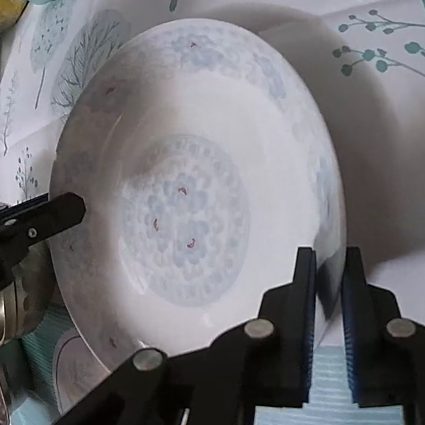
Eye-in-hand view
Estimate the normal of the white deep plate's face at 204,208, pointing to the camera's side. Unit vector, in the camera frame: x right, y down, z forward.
[-0.60, 0.05, -0.80]

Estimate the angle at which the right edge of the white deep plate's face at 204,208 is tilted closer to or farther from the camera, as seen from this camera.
38 degrees closer to the camera

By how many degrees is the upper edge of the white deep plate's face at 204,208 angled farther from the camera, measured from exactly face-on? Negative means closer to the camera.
-3

